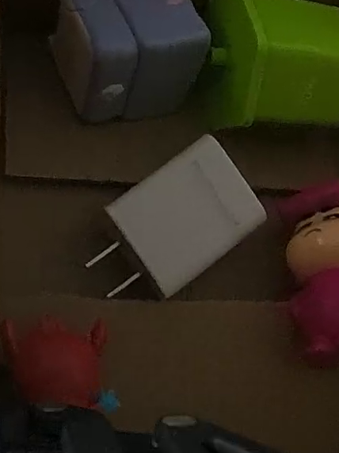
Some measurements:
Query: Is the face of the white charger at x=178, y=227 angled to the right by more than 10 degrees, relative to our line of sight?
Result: Yes
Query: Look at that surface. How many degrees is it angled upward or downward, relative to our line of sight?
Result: 11 degrees up
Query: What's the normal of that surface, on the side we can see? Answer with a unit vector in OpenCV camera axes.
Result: x=0.30, y=-0.18, z=-0.94
